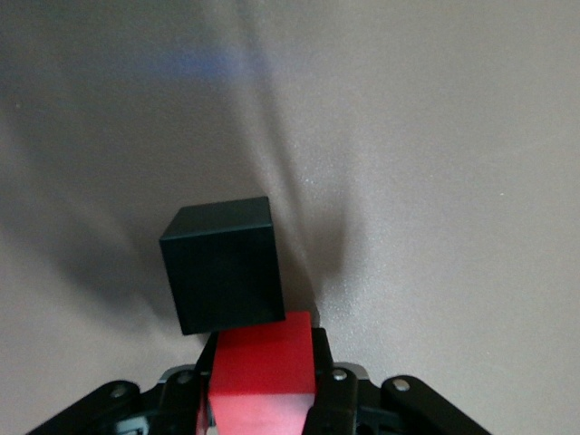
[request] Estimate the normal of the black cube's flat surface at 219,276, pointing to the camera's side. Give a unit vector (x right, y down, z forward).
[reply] x=0.13, y=0.29, z=-0.95
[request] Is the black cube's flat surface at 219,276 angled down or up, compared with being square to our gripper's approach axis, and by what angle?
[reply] 11 degrees down
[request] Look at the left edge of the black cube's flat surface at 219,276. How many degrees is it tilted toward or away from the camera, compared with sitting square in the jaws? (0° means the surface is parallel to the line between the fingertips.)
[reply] 7 degrees toward
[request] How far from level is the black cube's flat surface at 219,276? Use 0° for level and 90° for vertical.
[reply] 2 degrees
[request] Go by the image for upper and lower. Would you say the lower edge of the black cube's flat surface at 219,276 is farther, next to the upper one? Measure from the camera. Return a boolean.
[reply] true
